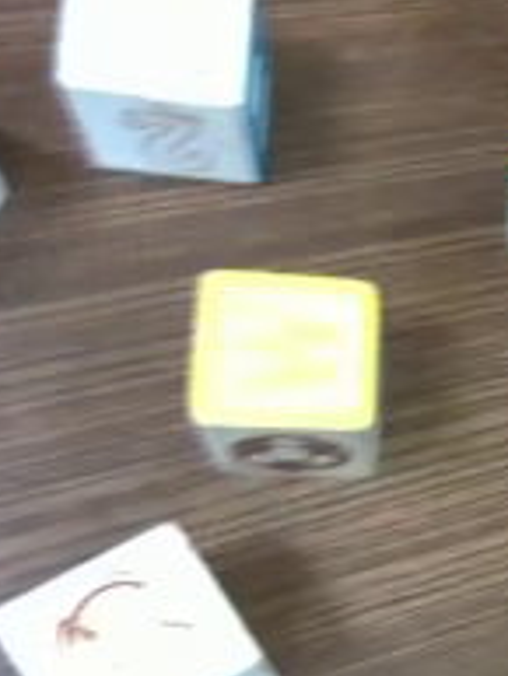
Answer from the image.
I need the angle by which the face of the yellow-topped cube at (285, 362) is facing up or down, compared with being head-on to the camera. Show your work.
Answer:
Normal (right, down, forward): x=-0.09, y=-0.34, z=-0.94
Result: 19° up.
